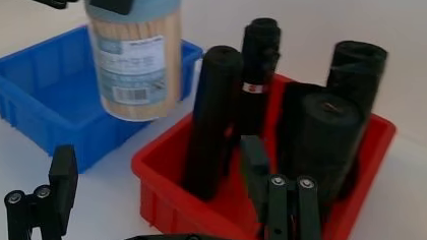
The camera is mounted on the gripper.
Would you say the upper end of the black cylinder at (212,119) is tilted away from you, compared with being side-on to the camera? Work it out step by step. Ends: upper (224,45); lower (199,198)
Axis, lower to upper (right, down, forward): (0.14, -0.78, -0.61)
Result: No.
